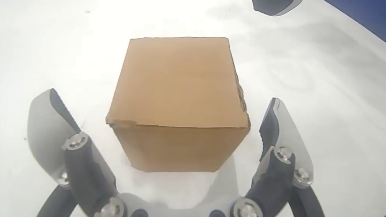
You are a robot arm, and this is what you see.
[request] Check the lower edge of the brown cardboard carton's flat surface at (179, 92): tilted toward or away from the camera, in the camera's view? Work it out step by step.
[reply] Normal (right, down, forward): (0.07, -0.51, -0.86)
Result: toward the camera
